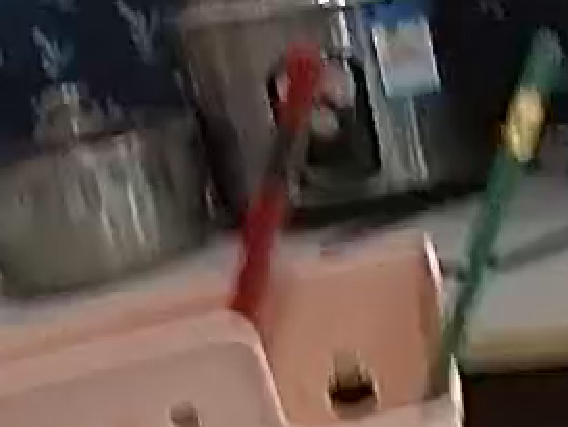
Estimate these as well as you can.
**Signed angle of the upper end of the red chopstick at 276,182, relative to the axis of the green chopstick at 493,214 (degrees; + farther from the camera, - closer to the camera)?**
-20

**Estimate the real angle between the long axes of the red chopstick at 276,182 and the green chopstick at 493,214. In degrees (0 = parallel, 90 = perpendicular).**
20°

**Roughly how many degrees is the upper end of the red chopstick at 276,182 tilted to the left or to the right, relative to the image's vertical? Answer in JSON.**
{"direction": "right", "degrees": 14}

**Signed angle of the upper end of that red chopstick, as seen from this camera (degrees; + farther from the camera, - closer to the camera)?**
-14

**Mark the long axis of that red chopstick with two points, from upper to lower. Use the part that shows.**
311,43 and 243,322

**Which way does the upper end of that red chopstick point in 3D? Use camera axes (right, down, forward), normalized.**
x=0.22, y=-0.94, z=-0.26

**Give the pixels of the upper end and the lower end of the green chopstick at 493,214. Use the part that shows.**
556,32 and 431,399

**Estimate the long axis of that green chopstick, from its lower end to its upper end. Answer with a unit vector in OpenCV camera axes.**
x=0.29, y=-0.95, z=0.07

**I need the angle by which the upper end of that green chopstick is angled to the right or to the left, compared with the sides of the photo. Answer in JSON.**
{"direction": "right", "degrees": 19}

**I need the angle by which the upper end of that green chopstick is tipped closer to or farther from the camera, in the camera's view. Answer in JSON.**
{"direction": "farther", "degrees": 7}

